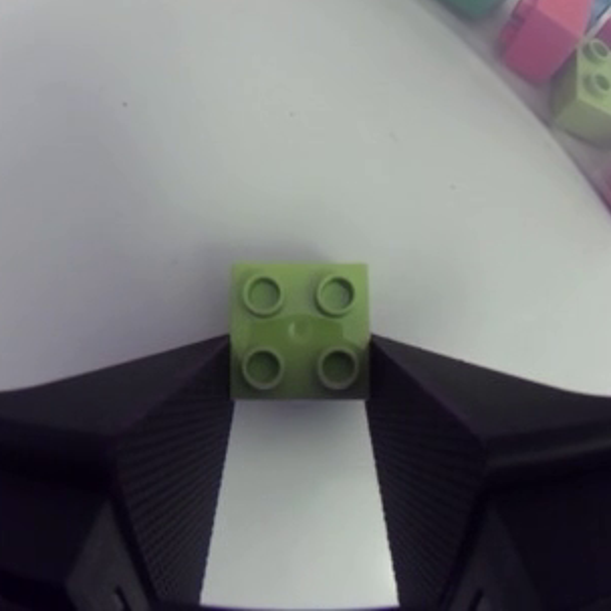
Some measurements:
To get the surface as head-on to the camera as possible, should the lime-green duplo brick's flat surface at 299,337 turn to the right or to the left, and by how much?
Turn it to the right by 2°.
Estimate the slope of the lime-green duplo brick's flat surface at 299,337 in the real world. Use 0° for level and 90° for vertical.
6°.
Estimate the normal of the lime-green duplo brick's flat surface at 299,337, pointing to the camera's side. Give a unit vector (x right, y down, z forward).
[-0.03, -0.06, -1.00]
